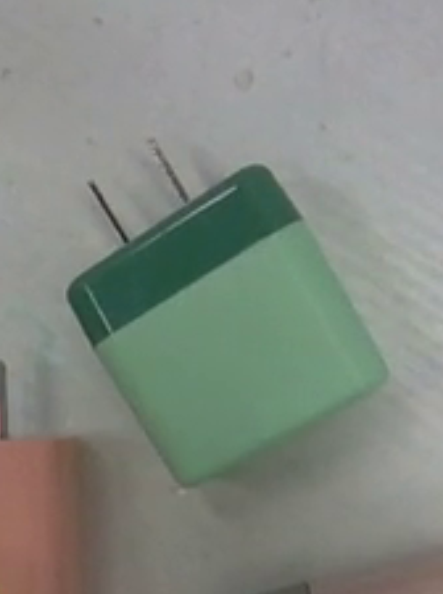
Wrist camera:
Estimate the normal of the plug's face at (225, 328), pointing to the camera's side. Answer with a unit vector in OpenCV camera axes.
x=-0.09, y=-0.07, z=-0.99
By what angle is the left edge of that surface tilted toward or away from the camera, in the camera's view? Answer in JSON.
{"direction": "away", "degrees": 5}
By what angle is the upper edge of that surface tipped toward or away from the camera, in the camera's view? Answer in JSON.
{"direction": "away", "degrees": 2}
